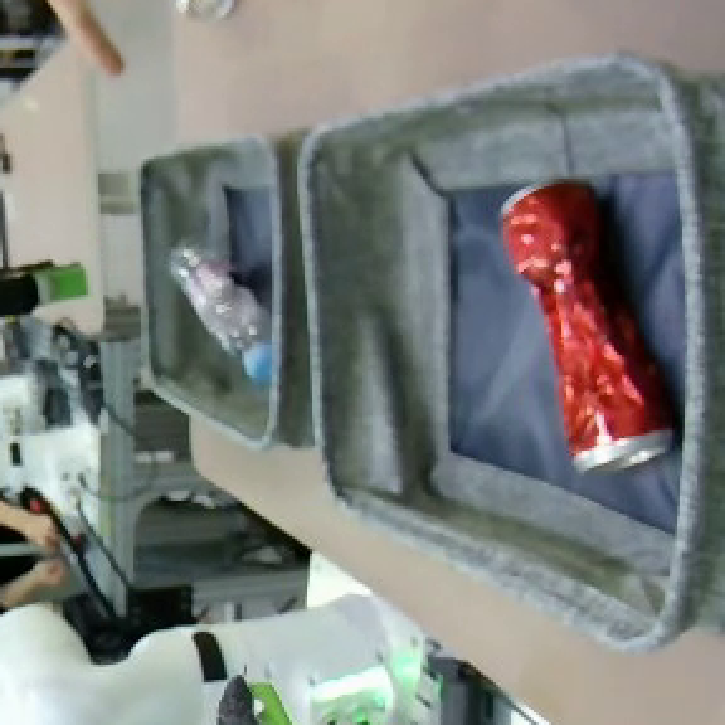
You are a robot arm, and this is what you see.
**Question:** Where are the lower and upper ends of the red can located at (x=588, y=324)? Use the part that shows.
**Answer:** (x=629, y=467) and (x=535, y=186)

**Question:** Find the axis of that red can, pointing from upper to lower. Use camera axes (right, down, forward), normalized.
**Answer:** (0.27, 0.93, -0.26)

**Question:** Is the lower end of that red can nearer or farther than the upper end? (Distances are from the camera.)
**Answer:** nearer

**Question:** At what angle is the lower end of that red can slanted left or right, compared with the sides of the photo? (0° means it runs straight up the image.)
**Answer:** right by 18 degrees

